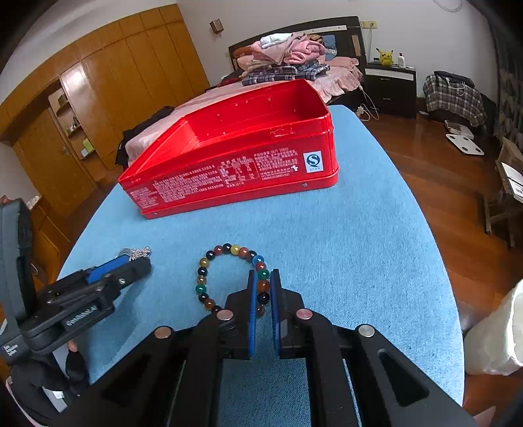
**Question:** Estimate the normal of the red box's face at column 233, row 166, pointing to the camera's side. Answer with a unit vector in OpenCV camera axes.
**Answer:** (-0.09, 0.70, -0.70)

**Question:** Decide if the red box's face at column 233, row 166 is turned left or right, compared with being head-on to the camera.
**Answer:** Left.

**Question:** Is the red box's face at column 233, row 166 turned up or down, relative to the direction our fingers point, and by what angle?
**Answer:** 33 degrees down.

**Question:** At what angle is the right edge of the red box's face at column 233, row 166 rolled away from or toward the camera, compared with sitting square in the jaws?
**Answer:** 5 degrees toward.

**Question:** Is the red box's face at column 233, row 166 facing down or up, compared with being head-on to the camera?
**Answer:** Down.

